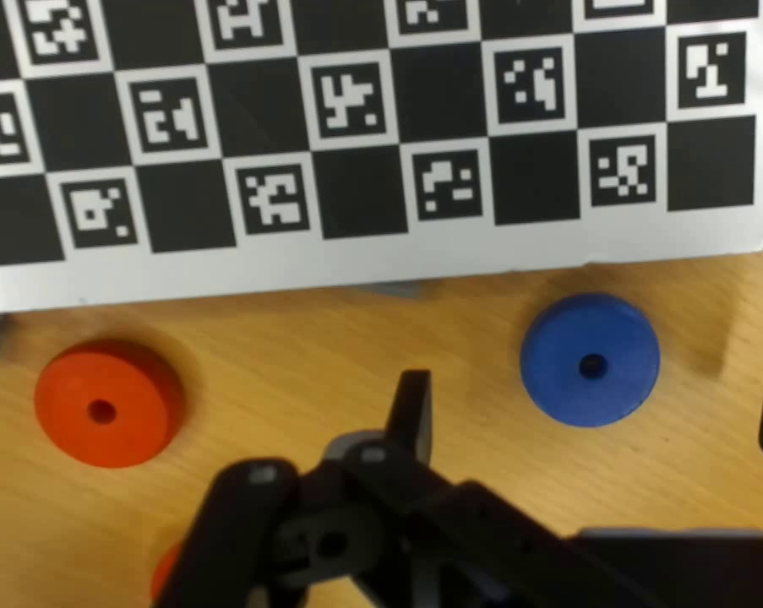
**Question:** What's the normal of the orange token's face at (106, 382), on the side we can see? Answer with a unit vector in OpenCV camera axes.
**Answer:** (-0.14, 0.31, -0.94)

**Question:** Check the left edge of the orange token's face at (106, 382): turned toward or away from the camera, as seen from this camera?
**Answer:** Away.

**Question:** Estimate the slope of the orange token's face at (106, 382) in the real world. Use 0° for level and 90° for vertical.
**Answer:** 1 degree.

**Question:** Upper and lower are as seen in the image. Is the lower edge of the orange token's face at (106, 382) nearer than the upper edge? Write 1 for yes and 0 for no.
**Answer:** 0

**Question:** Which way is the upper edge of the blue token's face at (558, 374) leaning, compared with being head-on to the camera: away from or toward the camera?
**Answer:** Toward.

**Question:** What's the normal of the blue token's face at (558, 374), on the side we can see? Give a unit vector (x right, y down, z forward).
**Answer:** (-0.14, 0.29, -0.95)

